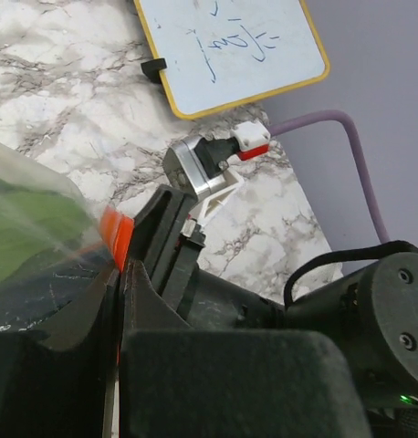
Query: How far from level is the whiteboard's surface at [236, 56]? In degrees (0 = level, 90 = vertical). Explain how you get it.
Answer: Normal (right, down, forward): x=0.20, y=-0.15, z=-0.97
Up: x=0.67, y=-0.29, z=-0.68
Result: 33°
